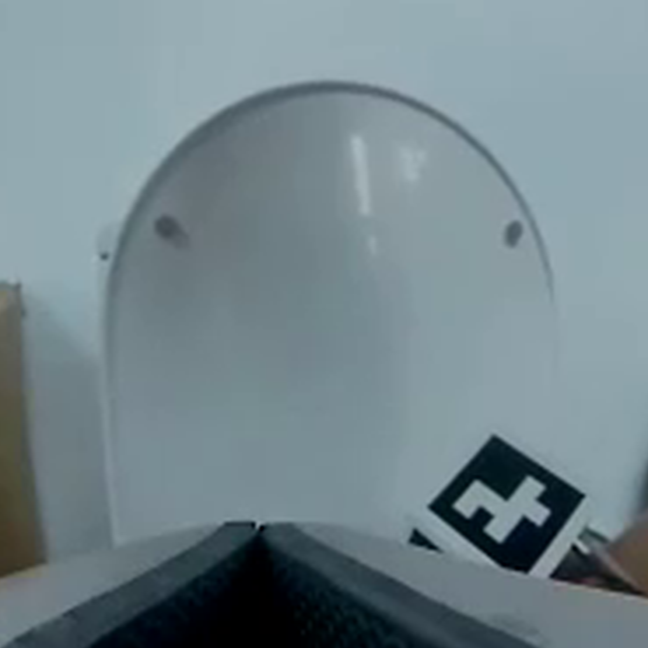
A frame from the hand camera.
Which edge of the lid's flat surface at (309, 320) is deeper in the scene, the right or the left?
The right edge

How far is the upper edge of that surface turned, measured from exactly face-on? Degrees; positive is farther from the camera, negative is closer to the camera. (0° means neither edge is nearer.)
-8

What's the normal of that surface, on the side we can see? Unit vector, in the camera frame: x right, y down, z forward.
x=0.38, y=0.14, z=-0.91

